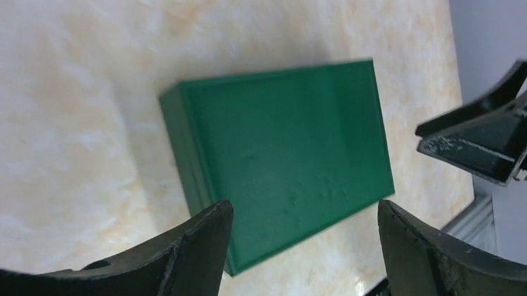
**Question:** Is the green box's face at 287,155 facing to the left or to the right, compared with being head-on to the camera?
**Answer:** Right

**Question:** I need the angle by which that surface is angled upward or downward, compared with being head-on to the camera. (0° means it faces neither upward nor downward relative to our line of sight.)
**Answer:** Up by 1 deg

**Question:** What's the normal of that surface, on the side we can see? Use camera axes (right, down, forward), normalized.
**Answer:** x=0.45, y=-0.03, z=-0.89

